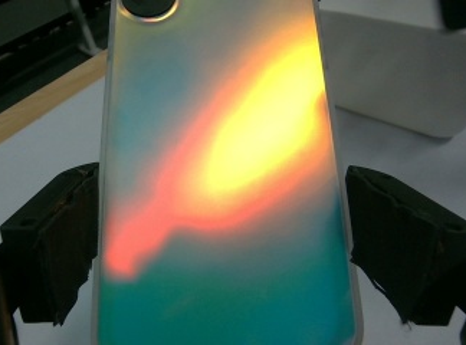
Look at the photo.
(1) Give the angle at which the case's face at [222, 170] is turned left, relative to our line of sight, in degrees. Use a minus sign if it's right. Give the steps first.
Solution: Normal (right, down, forward): [0.15, -0.19, -0.97]
Result: -7
